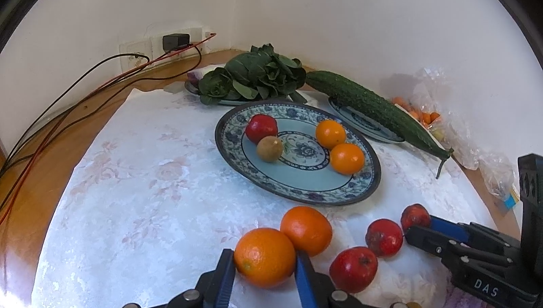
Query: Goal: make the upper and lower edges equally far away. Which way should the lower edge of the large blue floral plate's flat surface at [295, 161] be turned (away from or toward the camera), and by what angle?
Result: Turn it 52 deg away from the camera.
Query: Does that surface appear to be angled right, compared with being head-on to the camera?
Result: Yes.
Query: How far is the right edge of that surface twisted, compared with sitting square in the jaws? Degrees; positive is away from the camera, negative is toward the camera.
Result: 8
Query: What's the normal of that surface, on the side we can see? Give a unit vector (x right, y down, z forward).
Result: [0.18, -0.78, -0.60]
